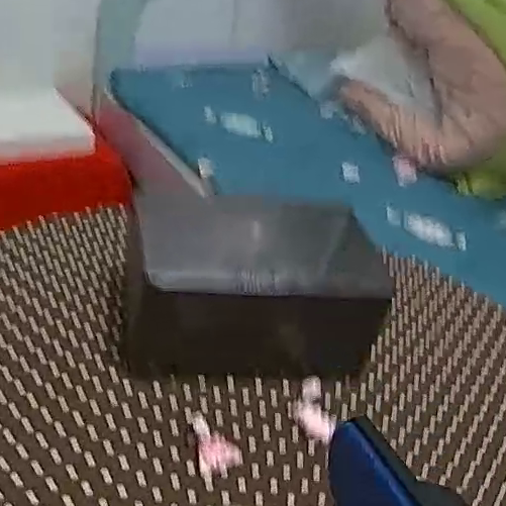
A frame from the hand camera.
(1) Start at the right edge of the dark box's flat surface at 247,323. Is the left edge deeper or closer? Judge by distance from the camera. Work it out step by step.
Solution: Normal (right, down, forward): (0.22, 0.56, -0.80)
Result: Closer.
